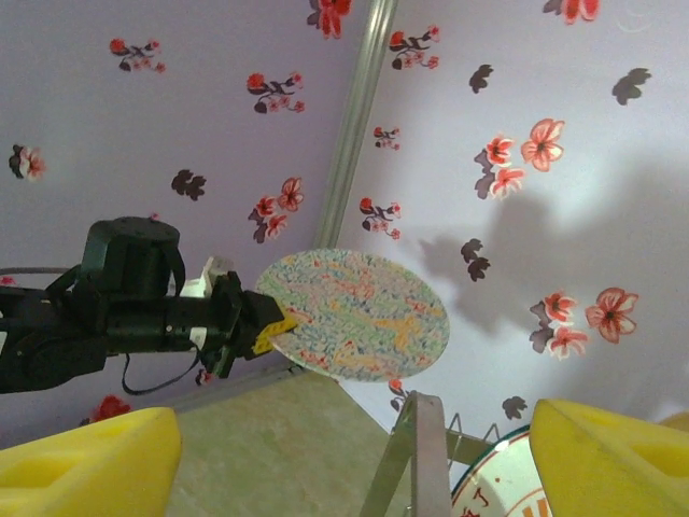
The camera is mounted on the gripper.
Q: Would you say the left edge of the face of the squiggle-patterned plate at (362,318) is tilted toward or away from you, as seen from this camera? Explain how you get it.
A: Normal (right, down, forward): (0.16, -0.83, -0.54)
Result: Toward.
